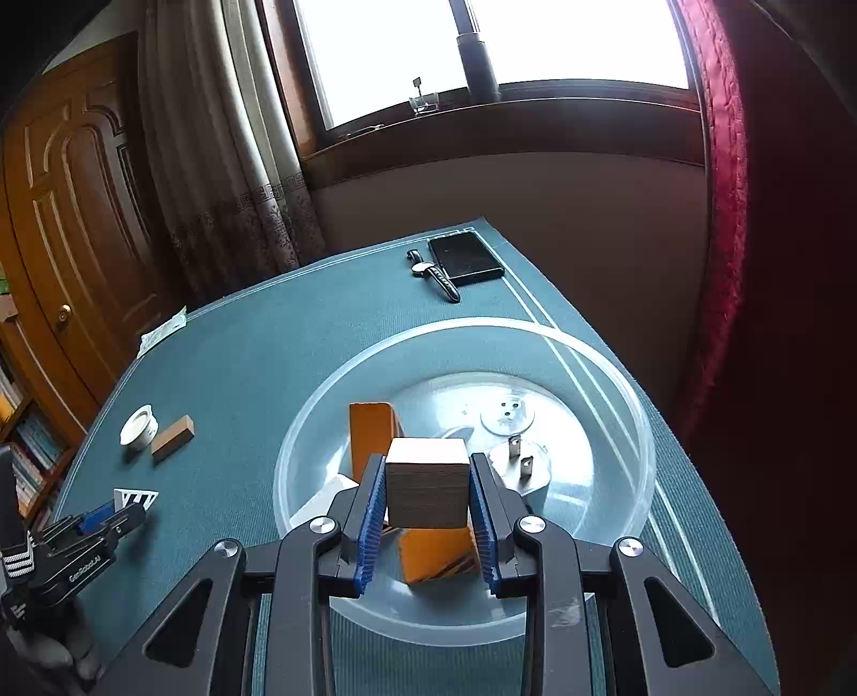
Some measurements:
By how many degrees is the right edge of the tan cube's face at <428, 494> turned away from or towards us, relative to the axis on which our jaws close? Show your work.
Normal (right, down, forward): (0.01, 0.07, -1.00)
Line between the fingertips: (1.00, 0.00, 0.00)
Result: 1 deg away.
